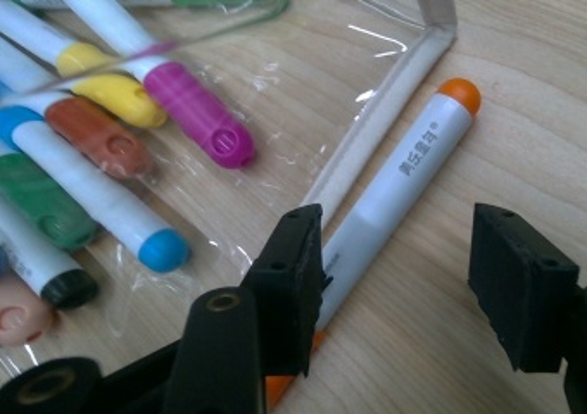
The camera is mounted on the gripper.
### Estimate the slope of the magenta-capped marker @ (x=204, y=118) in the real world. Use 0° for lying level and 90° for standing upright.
11 degrees

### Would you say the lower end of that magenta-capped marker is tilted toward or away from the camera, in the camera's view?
Toward

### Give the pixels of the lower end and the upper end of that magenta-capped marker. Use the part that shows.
(x=247, y=162) and (x=154, y=68)

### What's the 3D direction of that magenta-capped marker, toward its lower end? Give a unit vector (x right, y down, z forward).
[0.68, 0.69, -0.23]

